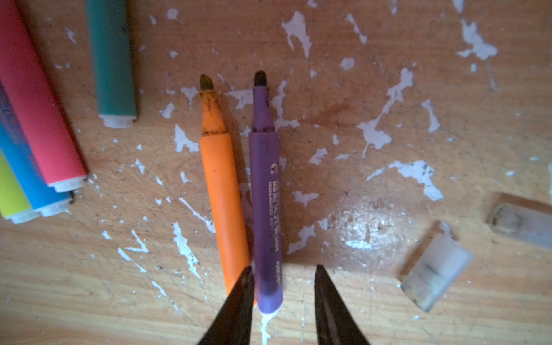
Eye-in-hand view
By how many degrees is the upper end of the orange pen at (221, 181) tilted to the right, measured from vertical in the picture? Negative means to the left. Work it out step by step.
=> Ends: upper (203, 74); lower (240, 288)
Result: -10
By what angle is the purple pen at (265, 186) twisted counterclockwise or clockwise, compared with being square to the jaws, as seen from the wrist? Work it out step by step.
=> Ends: upper (259, 71); lower (271, 314)
Axis, lower to upper (right, down, forward): x=-0.04, y=-0.98, z=-0.21
Fingers: x=0.01, y=-0.47, z=0.88
Result: 2° counterclockwise
